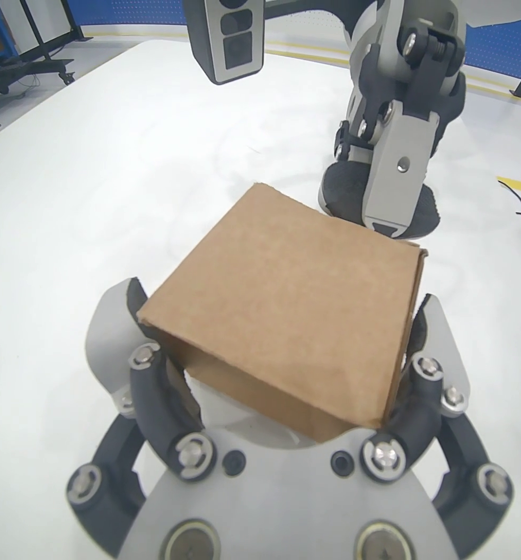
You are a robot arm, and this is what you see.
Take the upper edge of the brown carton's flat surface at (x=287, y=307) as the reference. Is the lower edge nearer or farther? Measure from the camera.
Nearer.
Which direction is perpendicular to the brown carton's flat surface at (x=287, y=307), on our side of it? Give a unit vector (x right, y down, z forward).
x=0.02, y=-0.58, z=-0.82
